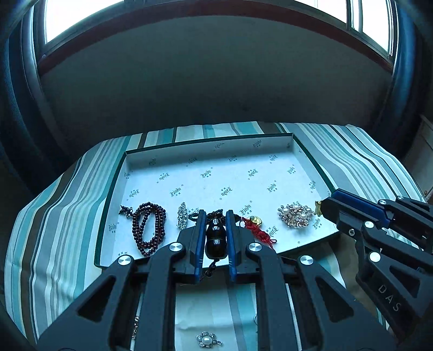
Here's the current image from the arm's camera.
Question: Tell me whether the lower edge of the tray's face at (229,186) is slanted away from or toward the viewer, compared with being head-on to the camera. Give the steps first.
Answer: Normal (right, down, forward): (-0.03, -0.68, -0.73)
Result: toward

